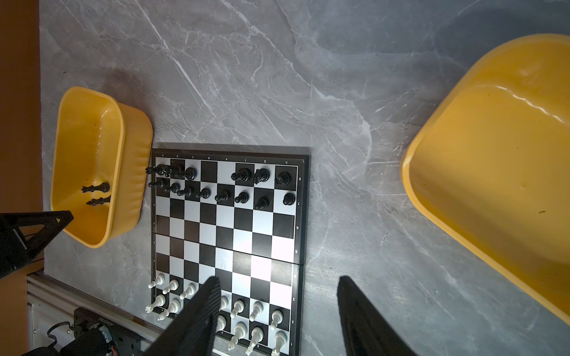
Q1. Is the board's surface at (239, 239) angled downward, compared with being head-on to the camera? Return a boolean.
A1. True

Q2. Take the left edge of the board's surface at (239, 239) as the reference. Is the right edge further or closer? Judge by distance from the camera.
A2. Closer.

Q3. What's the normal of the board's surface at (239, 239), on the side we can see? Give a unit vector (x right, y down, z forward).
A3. [-0.28, 0.08, -0.96]

